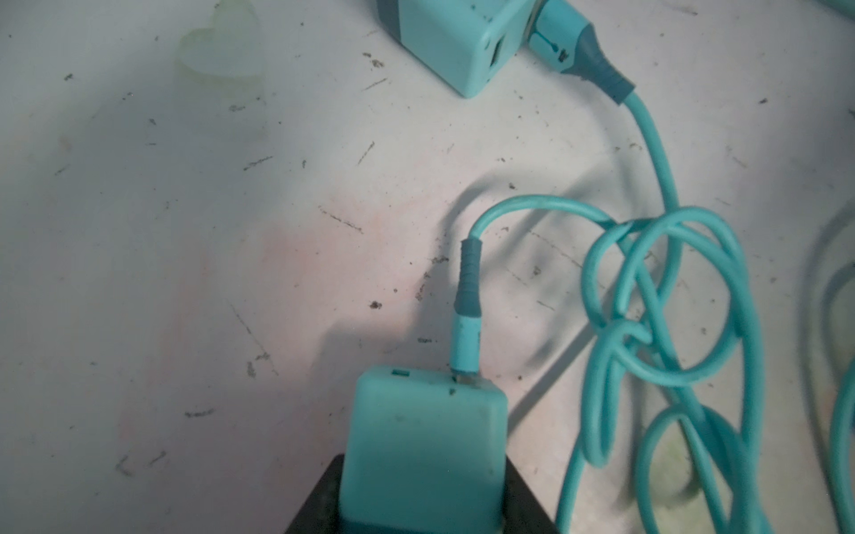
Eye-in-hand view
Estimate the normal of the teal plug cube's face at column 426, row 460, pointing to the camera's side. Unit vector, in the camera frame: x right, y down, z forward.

[-0.03, -0.21, -0.98]

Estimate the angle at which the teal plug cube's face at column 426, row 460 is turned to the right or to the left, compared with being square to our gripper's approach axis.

Left by 5°.

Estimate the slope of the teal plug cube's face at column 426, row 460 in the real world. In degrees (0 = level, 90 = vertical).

3°.

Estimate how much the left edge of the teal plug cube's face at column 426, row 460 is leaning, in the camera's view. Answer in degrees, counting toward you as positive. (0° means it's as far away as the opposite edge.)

-2

